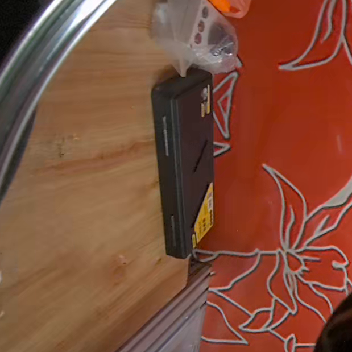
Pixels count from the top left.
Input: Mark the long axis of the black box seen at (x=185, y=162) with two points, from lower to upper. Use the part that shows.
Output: (x=189, y=256) and (x=182, y=66)
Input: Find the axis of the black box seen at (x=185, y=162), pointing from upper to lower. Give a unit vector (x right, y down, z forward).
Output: [0.04, 0.84, 0.54]
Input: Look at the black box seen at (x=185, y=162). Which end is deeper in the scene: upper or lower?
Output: The lower end.
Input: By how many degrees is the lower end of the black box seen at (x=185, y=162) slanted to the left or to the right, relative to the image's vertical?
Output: 2° to the right.
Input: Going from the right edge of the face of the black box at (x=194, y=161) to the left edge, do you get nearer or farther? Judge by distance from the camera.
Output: Nearer.
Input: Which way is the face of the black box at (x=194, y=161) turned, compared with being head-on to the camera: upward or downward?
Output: Downward.
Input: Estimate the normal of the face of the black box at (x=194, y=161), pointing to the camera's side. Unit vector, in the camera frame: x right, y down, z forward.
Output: [0.85, 0.25, -0.46]
